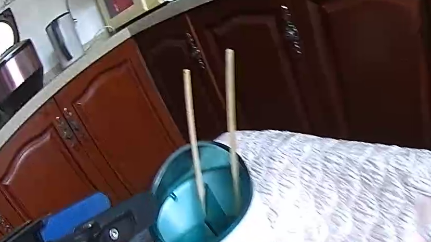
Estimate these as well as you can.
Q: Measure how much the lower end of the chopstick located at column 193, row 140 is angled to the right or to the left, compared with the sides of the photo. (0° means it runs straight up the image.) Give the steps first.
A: Ends: lower column 205, row 211; upper column 186, row 68
Result: 7° right.
